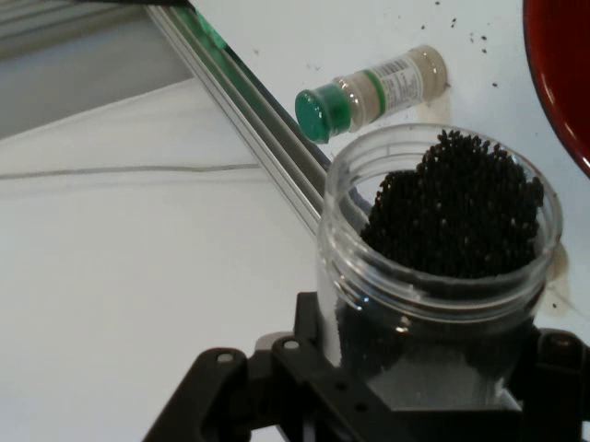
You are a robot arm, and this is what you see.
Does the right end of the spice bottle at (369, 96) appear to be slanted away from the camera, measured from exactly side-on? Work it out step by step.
Ends: right (444, 65); left (299, 126)
Axis, left to right (right, down, forward): [0.84, -0.41, 0.36]
Result: Yes.
